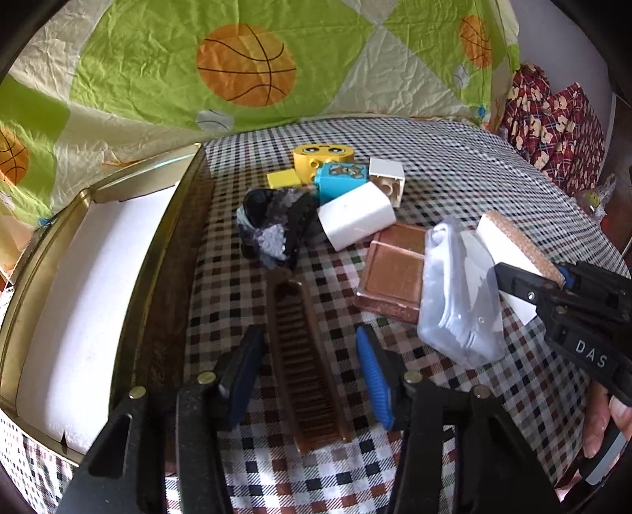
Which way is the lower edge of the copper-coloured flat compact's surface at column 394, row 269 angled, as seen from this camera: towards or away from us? Towards.
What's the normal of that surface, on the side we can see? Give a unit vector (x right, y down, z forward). [-0.02, -0.69, -0.72]
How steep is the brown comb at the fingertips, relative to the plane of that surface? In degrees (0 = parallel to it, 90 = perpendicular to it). 0°.
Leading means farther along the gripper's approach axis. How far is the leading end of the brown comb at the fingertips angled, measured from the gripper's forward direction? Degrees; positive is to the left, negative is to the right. 14
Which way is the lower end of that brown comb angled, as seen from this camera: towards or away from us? Towards.
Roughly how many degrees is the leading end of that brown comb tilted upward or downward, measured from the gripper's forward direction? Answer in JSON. {"direction": "up", "degrees": 33}
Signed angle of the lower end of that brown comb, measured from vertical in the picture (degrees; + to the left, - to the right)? -12
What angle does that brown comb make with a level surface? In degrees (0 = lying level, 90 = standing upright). 0°.
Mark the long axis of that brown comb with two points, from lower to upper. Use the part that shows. column 321, row 450 and column 281, row 267
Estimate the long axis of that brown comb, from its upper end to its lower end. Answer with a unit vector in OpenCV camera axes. [0.23, 0.70, -0.67]
